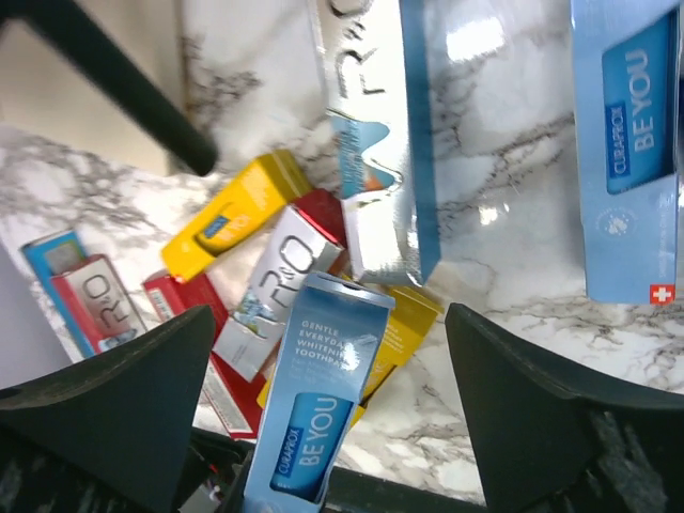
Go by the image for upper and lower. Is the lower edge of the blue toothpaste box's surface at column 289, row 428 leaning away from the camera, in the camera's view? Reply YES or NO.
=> YES
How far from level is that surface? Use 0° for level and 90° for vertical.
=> 24 degrees.
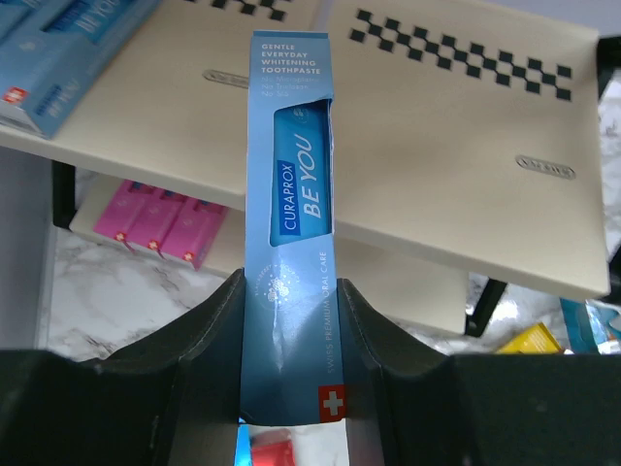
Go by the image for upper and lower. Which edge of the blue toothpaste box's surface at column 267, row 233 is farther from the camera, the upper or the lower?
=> Upper.
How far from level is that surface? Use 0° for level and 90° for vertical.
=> 3 degrees.
